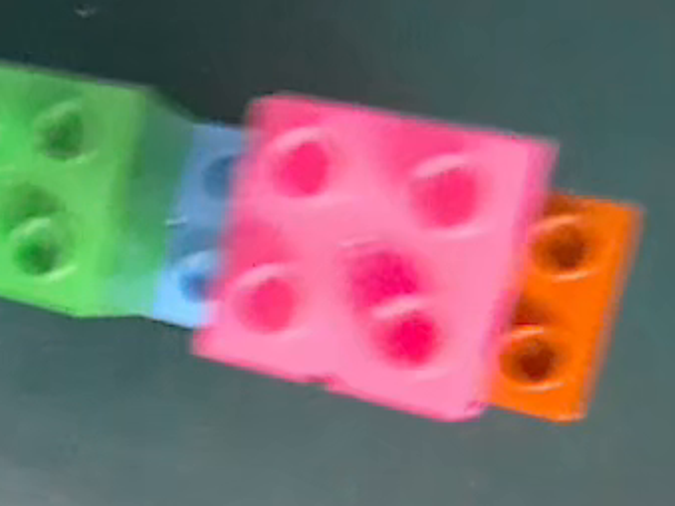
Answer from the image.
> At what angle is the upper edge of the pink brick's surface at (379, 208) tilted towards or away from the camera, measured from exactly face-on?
4 degrees towards the camera
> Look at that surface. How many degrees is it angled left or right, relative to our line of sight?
8 degrees right
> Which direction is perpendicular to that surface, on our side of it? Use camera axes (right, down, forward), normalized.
(0.11, 0.10, -0.99)
